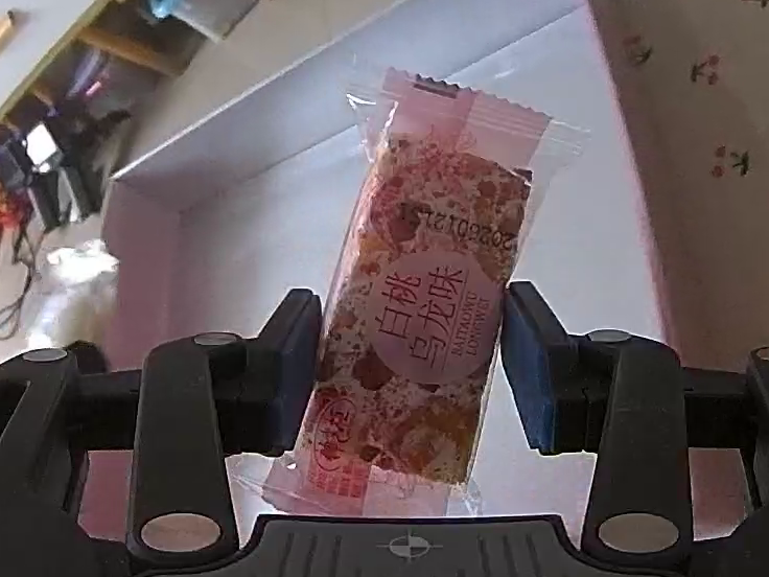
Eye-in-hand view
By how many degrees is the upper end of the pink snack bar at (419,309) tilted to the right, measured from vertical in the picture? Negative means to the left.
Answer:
13
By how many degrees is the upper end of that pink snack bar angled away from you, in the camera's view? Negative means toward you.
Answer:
9
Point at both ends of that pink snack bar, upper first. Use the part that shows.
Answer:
(470,90) and (366,527)
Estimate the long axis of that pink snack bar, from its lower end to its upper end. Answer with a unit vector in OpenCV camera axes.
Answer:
(0.24, -0.96, 0.15)
